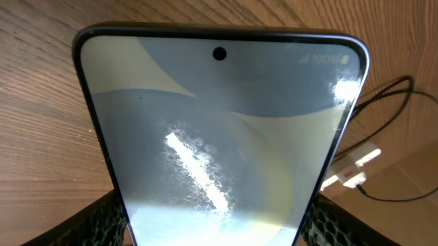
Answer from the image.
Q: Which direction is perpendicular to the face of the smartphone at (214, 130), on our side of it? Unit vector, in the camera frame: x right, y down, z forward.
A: x=-0.04, y=0.49, z=-0.87
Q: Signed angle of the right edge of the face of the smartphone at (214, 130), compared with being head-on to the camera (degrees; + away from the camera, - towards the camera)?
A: -4
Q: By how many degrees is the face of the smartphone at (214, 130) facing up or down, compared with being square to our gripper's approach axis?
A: 3° down
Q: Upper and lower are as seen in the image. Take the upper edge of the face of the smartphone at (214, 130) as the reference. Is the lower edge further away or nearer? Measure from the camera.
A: Further away
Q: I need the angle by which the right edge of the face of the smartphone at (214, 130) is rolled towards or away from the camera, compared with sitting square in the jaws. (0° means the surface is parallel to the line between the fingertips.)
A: 2° towards the camera
